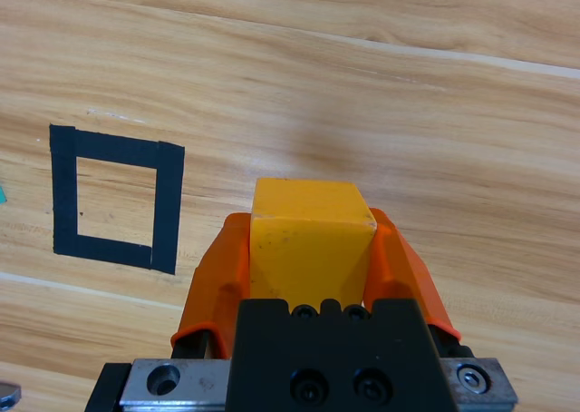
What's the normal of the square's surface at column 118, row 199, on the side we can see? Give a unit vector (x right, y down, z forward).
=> x=-0.08, y=0.27, z=-0.96
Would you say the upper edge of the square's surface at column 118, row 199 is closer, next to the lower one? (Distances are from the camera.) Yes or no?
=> yes
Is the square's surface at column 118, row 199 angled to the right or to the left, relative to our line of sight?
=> left
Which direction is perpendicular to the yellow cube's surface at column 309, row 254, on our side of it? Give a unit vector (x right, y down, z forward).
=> x=0.01, y=0.42, z=-0.91
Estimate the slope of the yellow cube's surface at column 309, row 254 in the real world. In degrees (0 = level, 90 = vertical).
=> 11°
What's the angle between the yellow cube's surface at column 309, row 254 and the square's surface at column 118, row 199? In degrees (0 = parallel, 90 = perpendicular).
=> 11°
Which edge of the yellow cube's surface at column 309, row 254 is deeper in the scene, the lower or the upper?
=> lower
